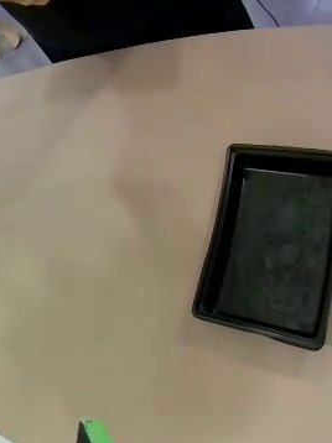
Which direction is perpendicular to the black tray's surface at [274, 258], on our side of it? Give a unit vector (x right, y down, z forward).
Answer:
x=-0.40, y=-0.40, z=-0.82
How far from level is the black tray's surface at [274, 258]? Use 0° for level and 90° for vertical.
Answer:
1 degree.
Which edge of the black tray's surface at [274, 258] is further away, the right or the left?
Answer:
The left edge.
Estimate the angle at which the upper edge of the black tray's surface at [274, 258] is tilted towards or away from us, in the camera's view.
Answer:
Away from us by 21 degrees.
